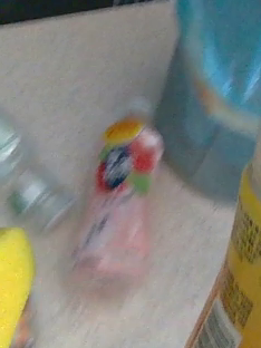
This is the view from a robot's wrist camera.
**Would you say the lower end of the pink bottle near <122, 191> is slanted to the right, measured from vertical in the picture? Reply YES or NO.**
NO

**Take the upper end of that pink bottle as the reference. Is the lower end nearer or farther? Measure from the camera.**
Nearer

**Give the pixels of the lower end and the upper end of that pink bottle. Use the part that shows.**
<105, 282> and <137, 108>

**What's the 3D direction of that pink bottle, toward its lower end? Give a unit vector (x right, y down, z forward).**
(-0.14, 0.85, -0.50)

